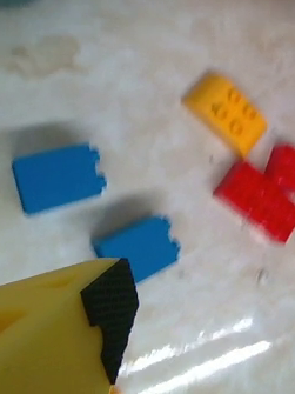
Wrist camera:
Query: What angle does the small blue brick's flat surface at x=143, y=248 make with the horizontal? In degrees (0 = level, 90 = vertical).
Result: 1 deg
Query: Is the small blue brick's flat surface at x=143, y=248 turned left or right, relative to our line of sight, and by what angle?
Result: 15 deg right
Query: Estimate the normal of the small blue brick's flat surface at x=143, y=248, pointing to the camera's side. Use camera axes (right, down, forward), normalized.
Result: [0.26, 0.00, -0.97]
